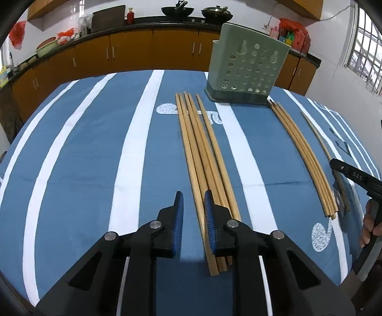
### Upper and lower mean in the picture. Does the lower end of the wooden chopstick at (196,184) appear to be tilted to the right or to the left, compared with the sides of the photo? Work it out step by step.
Ends: lower (212,275); upper (180,92)
Result: Right.

